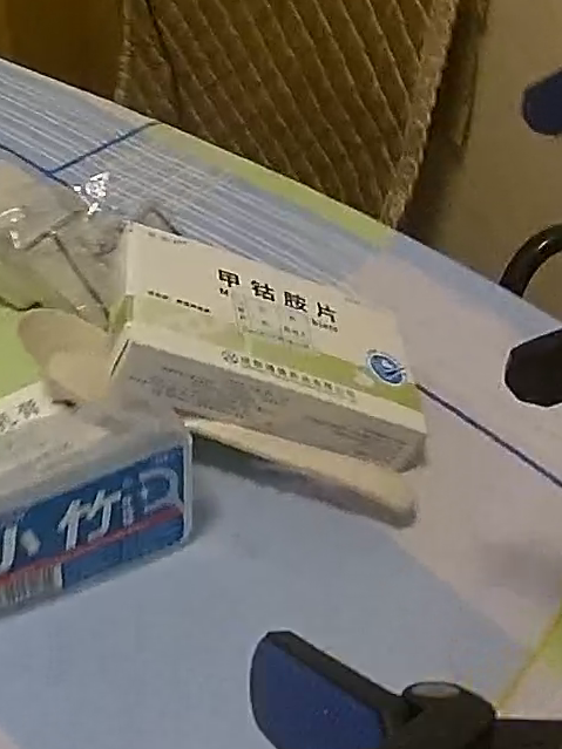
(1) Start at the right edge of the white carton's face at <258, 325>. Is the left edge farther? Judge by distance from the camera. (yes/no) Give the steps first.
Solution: Normal (right, down, forward): x=0.46, y=-0.67, z=-0.58
Result: no
